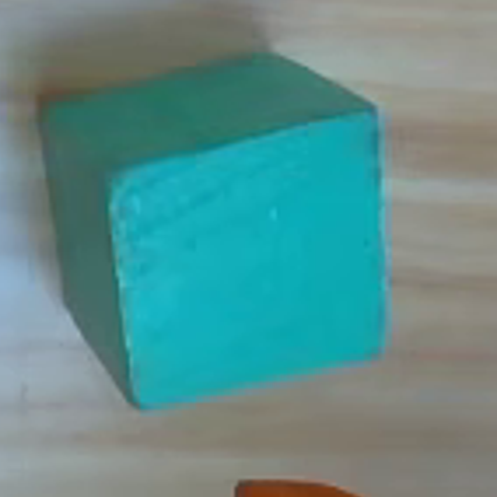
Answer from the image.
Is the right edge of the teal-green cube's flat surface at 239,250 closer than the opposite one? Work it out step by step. Normal (right, down, forward): (0.35, 0.31, -0.88)
Result: No
